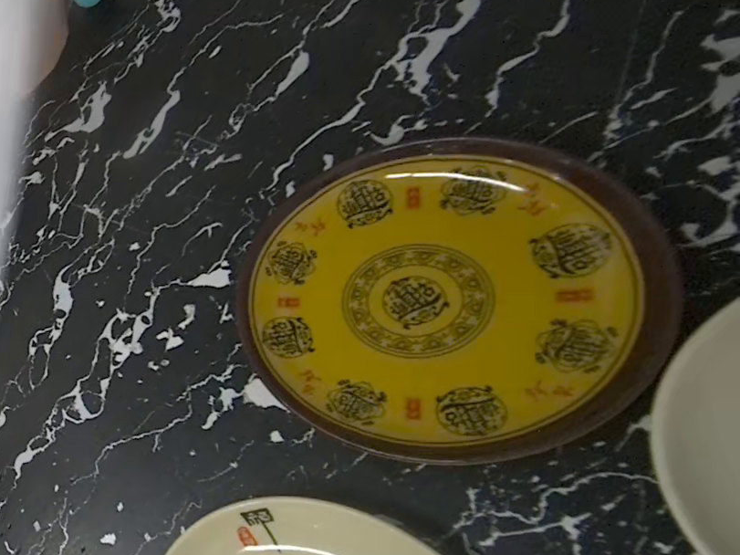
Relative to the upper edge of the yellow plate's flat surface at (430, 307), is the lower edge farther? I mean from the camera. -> Nope.
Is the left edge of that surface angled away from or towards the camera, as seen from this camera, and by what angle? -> Away by 7 degrees.
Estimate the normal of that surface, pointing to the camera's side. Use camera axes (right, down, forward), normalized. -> (-0.17, -0.31, -0.94)
